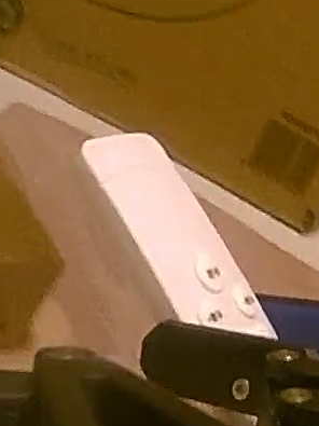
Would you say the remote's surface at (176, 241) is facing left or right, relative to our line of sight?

Right

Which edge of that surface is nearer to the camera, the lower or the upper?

The lower edge

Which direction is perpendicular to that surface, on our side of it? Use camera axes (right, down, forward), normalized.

(0.52, -0.55, -0.66)

